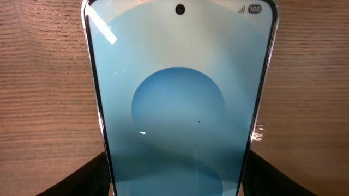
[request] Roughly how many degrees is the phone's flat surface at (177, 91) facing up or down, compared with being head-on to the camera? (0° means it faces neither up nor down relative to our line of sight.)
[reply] down by 18 deg
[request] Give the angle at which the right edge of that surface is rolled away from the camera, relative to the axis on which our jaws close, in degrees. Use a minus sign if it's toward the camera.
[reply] -1
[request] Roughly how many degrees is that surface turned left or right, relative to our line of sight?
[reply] 0 deg
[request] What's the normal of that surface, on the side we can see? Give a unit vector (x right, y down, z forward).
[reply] x=-0.02, y=0.34, z=-0.94
